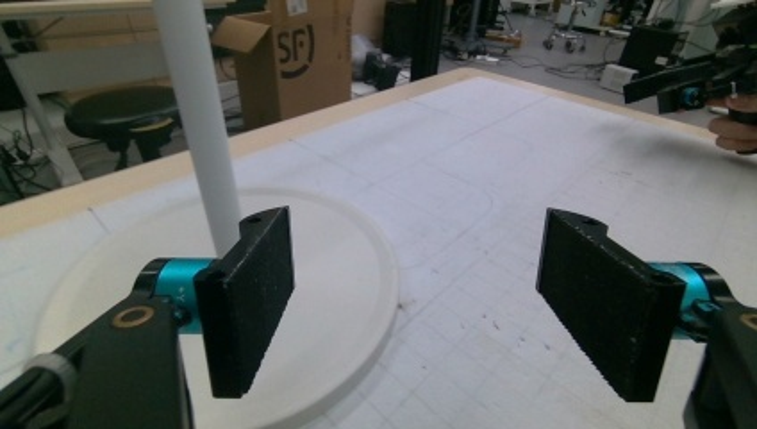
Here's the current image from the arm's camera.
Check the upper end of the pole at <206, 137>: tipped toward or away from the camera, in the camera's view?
toward

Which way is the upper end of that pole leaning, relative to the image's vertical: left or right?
left

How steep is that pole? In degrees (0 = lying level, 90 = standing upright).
89°

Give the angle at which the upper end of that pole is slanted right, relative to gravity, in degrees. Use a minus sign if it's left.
0

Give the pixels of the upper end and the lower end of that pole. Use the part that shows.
<174, 0> and <233, 254>

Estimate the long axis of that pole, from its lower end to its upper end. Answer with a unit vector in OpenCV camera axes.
x=0.05, y=-0.80, z=-0.60

